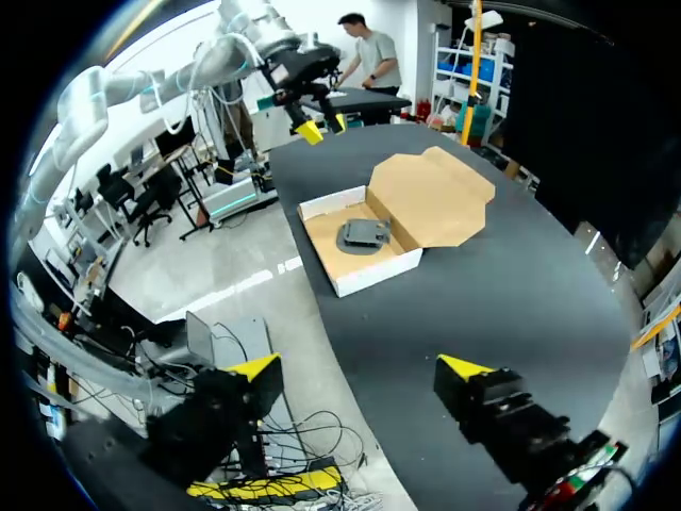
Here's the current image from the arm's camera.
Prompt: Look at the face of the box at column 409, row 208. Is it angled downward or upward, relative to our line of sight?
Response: up

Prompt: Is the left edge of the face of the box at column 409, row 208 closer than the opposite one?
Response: nope

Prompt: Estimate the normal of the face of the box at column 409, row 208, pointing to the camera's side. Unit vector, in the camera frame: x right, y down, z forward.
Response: x=-0.38, y=-0.48, z=-0.79

